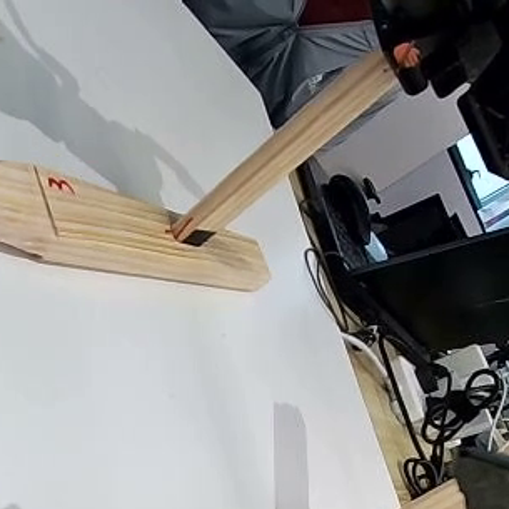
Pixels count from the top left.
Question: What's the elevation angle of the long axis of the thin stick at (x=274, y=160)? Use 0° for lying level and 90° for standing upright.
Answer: 87°

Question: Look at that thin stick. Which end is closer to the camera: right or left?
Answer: the right end

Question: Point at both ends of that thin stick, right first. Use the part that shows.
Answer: (x=388, y=63) and (x=178, y=241)

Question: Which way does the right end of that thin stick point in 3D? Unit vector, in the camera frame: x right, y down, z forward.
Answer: (0.78, -0.55, -0.29)

